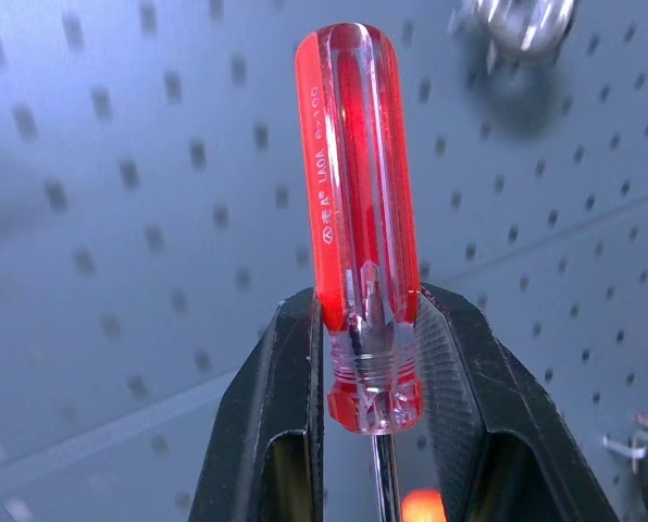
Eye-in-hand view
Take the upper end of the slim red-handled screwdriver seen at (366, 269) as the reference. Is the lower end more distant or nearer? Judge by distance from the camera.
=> more distant
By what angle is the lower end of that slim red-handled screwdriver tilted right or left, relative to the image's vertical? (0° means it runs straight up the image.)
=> 6 degrees right
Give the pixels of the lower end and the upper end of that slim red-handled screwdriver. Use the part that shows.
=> (390, 521) and (340, 24)
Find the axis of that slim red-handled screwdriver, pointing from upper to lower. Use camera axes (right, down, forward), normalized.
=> (0.11, 0.98, 0.14)
